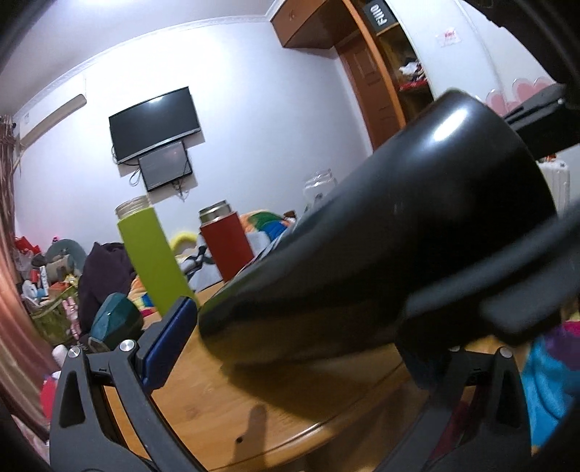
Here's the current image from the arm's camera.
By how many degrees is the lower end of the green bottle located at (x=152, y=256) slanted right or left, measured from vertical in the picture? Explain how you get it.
Ends: lower (x=178, y=311); upper (x=132, y=199)
Result: Right by 22°.
